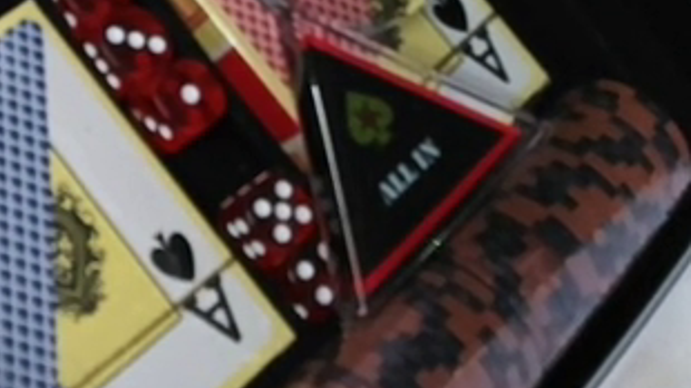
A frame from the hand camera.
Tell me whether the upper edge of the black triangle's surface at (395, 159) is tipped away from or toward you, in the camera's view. Away
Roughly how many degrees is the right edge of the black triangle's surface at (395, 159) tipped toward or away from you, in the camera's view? 29 deg away
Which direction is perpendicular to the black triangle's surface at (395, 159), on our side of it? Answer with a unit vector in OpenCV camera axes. [0.43, -0.22, -0.87]
